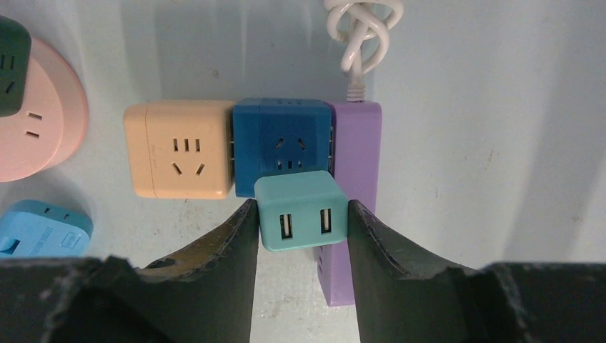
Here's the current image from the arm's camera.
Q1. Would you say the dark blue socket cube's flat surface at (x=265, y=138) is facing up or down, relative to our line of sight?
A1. Down.

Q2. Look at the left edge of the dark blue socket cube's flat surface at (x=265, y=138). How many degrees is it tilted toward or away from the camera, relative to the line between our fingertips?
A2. 6° toward the camera.

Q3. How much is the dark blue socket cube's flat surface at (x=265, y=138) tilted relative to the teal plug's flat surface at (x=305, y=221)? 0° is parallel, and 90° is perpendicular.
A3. 3°.

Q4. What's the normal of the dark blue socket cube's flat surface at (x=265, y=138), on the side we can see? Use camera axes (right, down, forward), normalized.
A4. [0.10, 0.27, -0.96]

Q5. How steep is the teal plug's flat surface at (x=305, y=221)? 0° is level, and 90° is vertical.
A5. 5°.

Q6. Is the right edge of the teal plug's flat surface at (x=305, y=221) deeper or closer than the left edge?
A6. Deeper.

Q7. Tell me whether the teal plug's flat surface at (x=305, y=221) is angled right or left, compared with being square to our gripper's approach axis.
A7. Right.

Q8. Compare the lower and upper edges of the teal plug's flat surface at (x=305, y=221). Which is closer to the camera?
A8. The upper edge.

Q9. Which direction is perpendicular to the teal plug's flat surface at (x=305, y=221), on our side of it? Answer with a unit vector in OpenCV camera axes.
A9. [0.12, 0.22, -0.97]

